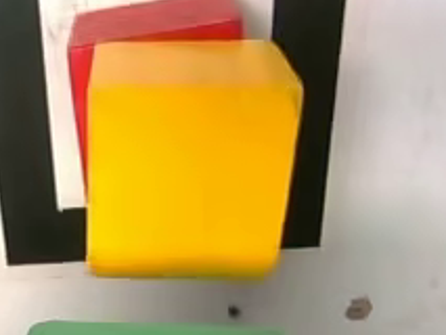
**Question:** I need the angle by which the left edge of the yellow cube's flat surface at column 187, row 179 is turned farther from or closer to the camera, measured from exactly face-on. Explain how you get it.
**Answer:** Normal (right, down, forward): (0.11, 0.29, -0.95)
Result: 5 degrees closer to the camera

